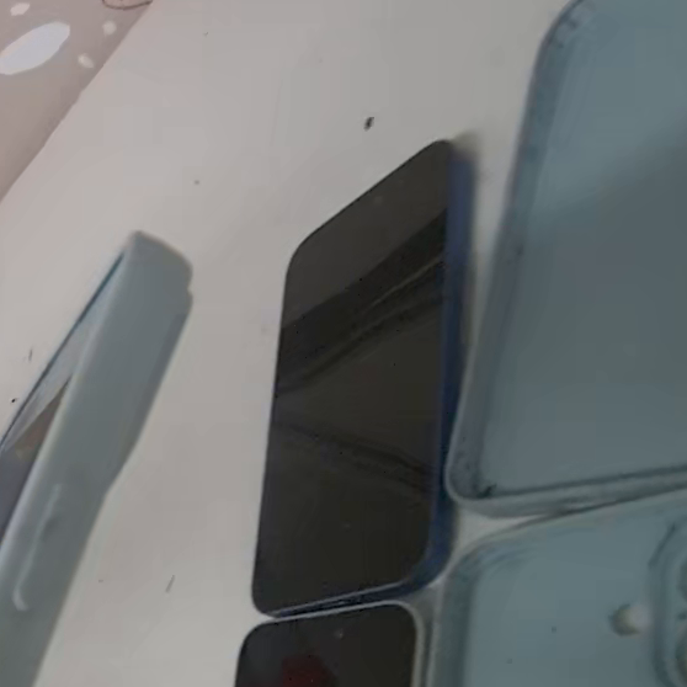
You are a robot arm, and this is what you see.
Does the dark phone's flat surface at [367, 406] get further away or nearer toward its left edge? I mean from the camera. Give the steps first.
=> Normal (right, down, forward): (-0.69, -0.40, -0.60)
Result: Further away.
